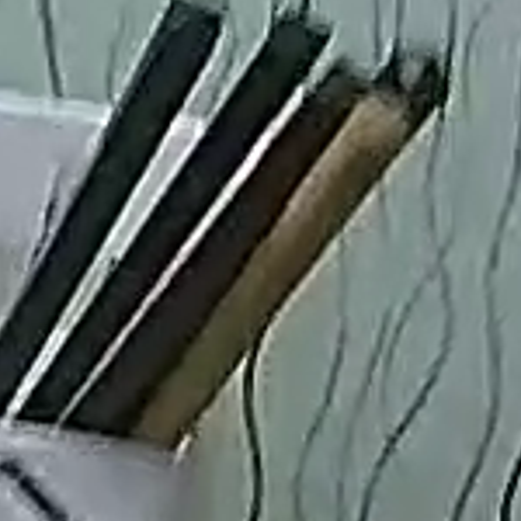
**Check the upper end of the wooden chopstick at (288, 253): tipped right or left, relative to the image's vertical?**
right

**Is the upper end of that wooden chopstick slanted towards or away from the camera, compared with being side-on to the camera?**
towards

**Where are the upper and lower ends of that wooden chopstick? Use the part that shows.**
(430, 54) and (145, 450)

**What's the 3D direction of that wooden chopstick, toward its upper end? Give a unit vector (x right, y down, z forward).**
[0.36, -0.50, -0.79]

